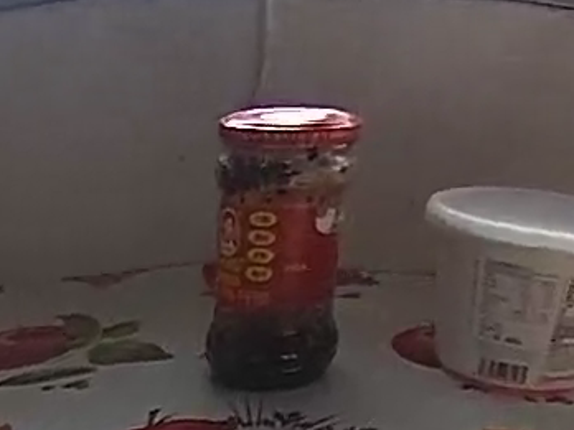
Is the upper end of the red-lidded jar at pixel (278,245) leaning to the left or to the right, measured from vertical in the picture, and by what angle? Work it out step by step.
Ends: upper (293,100); lower (269,391)
Result: 5° right.
